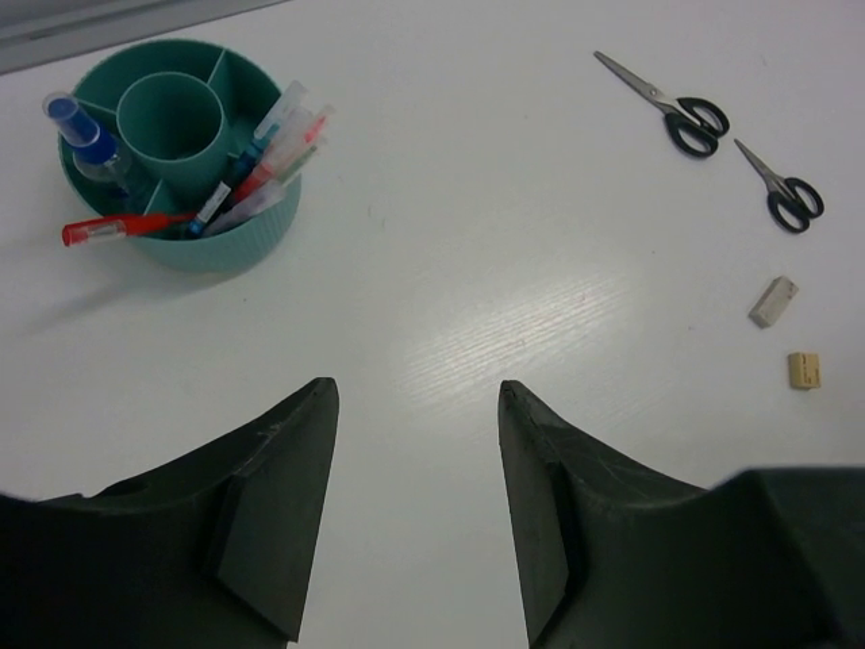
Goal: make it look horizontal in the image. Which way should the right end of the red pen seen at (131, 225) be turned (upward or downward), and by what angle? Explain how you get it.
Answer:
Ends: right (194, 216); left (61, 235)
Result: turn it down by 8 degrees
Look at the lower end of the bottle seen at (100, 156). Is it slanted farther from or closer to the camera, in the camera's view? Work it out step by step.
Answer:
Ends: lower (145, 209); upper (48, 95)
Axis, upper to lower (right, down, forward): [-0.05, 0.33, 0.94]
Result: farther
